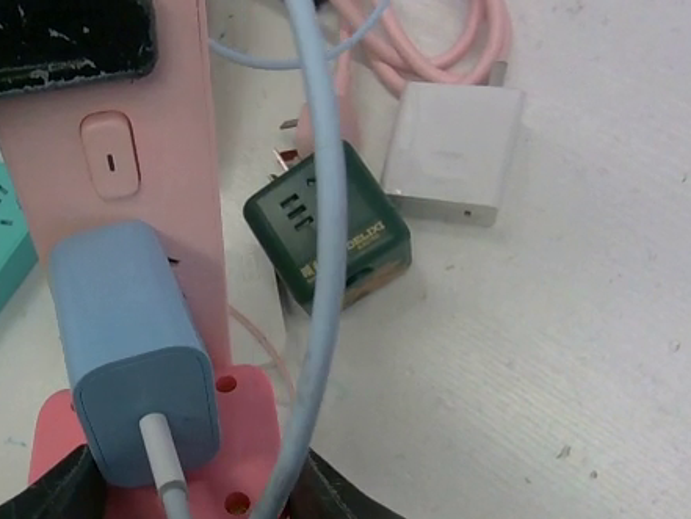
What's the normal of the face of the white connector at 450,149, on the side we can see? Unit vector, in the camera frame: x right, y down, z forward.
x=-0.09, y=-0.26, z=-0.96
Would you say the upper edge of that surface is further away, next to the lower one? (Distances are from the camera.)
Yes
